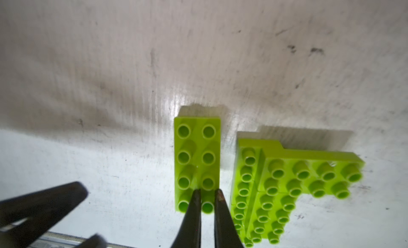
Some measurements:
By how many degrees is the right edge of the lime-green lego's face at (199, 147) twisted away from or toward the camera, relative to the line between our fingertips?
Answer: 1° toward
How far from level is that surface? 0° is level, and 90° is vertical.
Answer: 16°
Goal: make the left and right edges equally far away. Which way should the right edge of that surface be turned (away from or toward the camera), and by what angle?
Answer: turn it 5° away from the camera
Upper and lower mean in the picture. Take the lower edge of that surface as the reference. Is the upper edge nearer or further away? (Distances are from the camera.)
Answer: nearer
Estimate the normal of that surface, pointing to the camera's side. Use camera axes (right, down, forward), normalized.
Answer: (-0.05, 0.22, -0.97)
